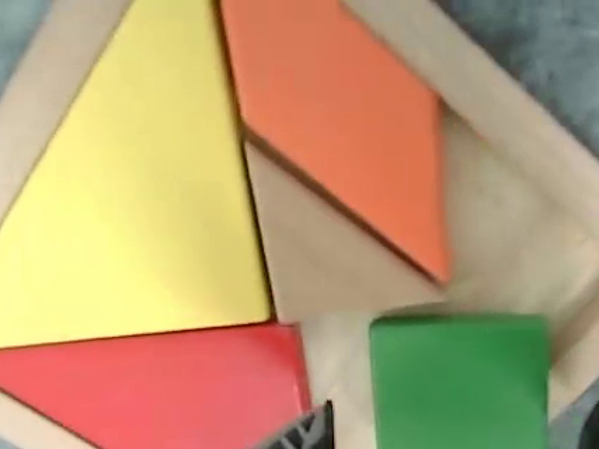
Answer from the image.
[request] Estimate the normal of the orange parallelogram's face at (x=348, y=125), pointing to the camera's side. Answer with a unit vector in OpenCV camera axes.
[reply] (-0.11, 0.24, -0.96)
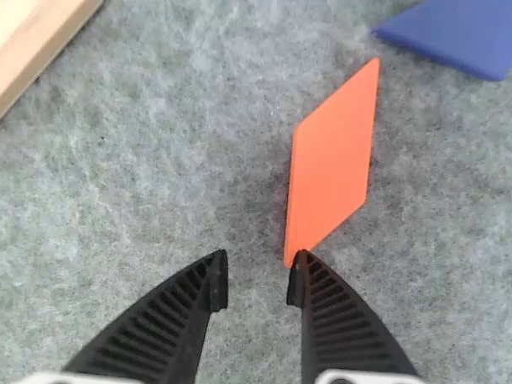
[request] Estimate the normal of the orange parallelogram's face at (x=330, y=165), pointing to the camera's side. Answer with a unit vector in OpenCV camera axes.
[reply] (0.06, 0.12, -0.99)
